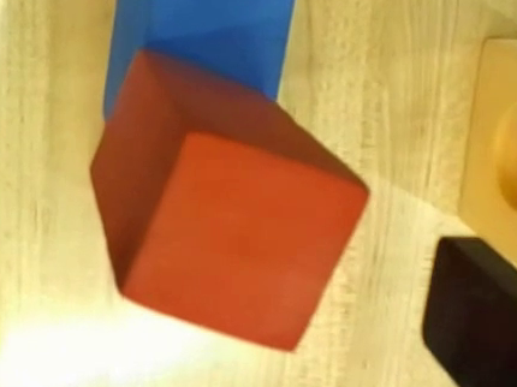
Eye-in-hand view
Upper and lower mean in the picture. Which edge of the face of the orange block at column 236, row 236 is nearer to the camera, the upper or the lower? Upper.
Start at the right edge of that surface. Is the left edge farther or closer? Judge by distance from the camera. Closer.
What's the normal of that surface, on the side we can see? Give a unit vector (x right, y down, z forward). x=0.26, y=0.33, z=-0.91
